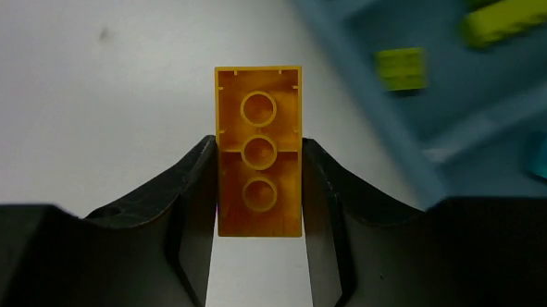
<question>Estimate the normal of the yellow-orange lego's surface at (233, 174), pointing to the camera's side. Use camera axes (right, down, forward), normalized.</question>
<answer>x=0.02, y=0.11, z=-0.99</answer>
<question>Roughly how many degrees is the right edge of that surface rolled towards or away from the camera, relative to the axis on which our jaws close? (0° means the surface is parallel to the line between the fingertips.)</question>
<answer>0 degrees.</answer>
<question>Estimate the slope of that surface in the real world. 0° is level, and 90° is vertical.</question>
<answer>5 degrees.</answer>
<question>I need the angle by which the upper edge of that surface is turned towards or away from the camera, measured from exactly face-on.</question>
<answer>10 degrees towards the camera.</answer>
